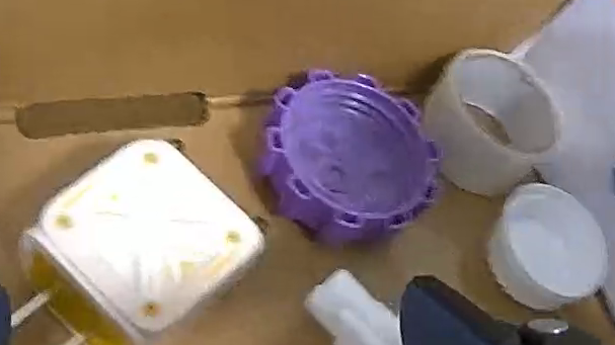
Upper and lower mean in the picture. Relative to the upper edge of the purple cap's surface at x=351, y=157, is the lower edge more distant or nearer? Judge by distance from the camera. Nearer.
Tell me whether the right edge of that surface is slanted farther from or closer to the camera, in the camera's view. Farther.
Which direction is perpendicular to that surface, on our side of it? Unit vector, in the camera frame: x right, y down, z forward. x=0.37, y=-0.47, z=-0.80
